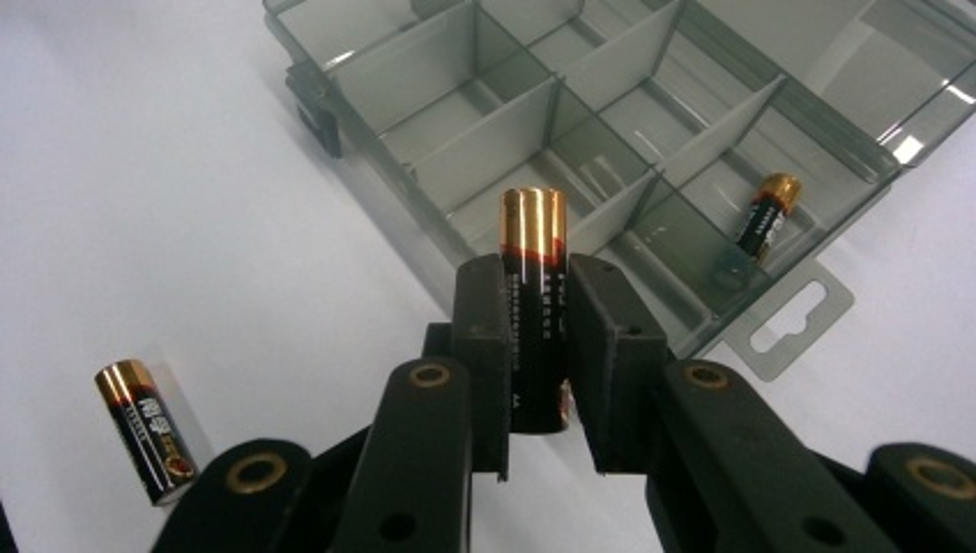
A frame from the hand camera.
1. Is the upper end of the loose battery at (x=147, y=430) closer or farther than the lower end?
Farther
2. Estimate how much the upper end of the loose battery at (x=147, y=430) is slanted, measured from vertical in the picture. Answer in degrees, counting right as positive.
-25
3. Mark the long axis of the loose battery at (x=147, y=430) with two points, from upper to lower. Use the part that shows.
(x=115, y=362) and (x=179, y=498)
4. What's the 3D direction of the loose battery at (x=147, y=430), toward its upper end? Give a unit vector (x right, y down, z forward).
[-0.59, -0.75, 0.28]
